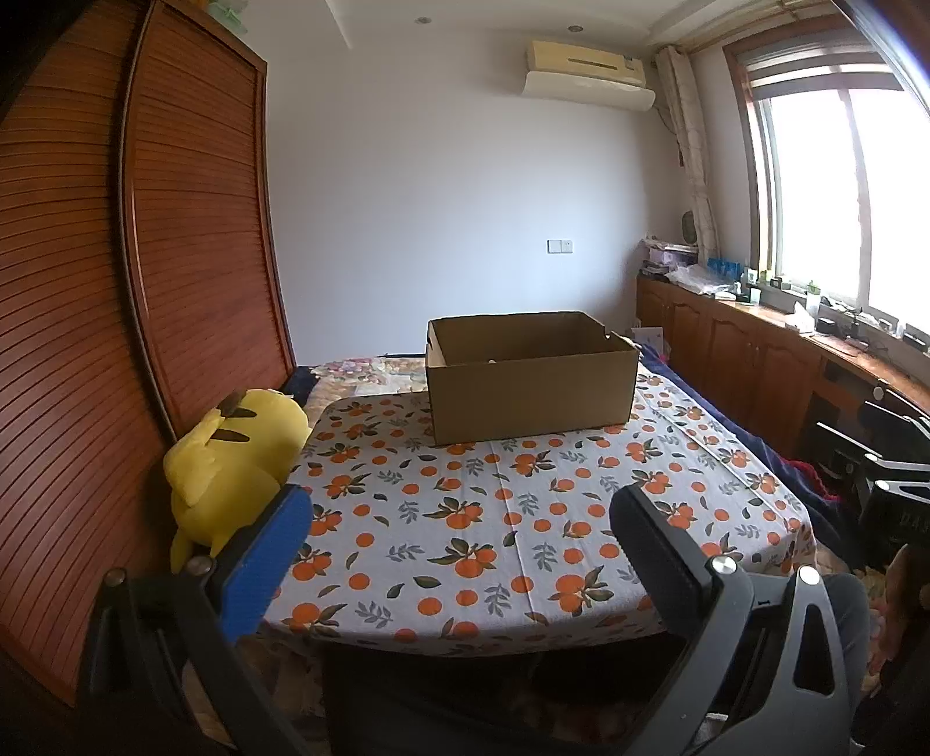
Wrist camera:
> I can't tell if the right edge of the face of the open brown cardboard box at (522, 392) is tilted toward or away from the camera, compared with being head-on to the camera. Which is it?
Away
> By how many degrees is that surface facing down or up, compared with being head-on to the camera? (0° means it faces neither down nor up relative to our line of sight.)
29 degrees down
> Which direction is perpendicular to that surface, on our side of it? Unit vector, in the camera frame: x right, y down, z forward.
(0.09, 0.44, -0.89)
